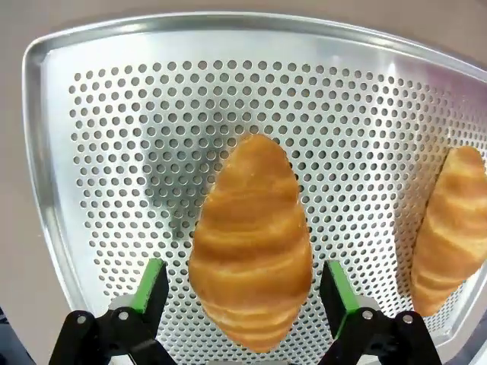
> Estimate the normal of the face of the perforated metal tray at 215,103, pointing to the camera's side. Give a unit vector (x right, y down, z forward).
[0.09, 0.30, -0.95]
